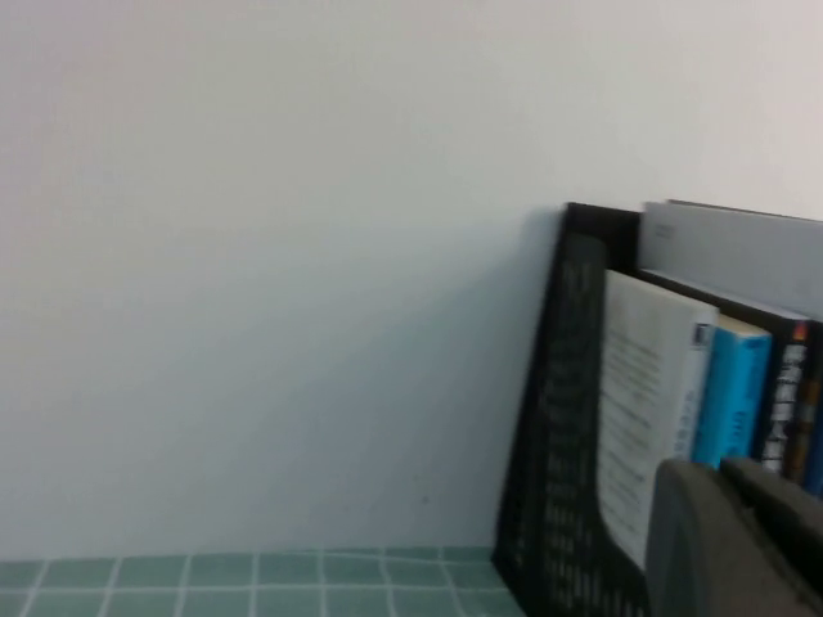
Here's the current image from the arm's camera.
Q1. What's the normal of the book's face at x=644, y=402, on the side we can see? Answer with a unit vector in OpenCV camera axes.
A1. [-0.97, -0.08, -0.22]

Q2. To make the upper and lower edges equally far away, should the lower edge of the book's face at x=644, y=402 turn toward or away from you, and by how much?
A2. Turn it 5° away from me

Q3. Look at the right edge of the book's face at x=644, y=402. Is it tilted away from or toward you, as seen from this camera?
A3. Toward

